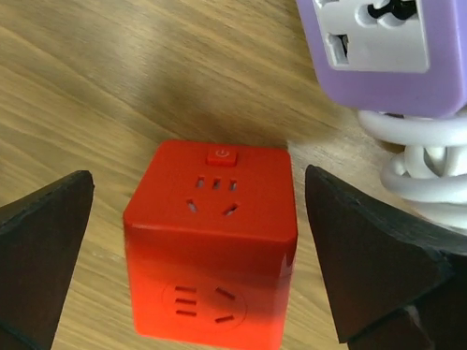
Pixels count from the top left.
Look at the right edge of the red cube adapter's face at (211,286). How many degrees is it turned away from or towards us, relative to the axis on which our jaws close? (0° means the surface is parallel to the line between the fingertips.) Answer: towards us by 8°
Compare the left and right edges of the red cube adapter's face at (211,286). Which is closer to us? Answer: the right edge
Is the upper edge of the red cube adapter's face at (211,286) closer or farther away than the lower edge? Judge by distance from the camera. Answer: closer
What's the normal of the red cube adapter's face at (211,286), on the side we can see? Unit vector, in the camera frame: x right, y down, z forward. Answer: [-0.09, 0.52, -0.85]
